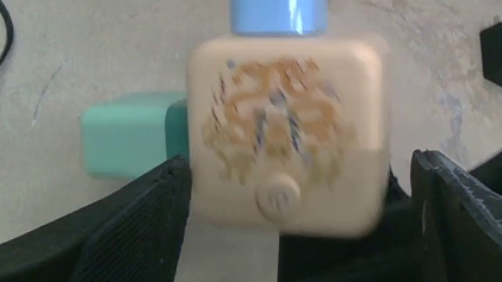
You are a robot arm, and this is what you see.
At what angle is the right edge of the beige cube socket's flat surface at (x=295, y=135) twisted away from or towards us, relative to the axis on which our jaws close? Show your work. Normal (right, down, forward): [-0.24, -0.13, -0.96]
Line between the fingertips: [0.99, 0.02, -0.15]
Result: 6 deg towards us
